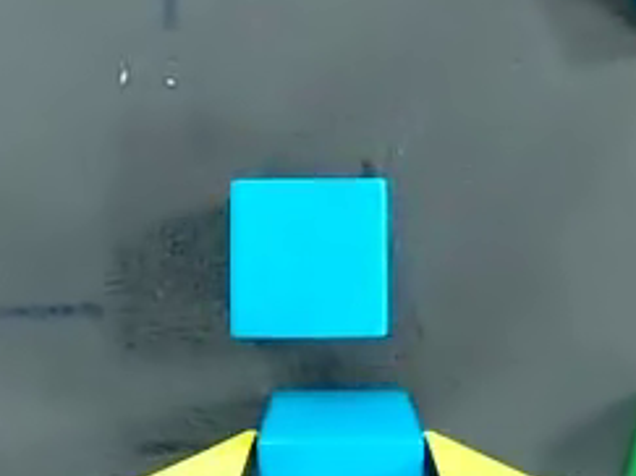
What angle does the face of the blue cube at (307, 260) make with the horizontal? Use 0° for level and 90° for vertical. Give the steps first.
Normal (right, down, forward): [0.00, -0.03, -1.00]
Up: [0.01, -0.03, -1.00]
Result: 1°
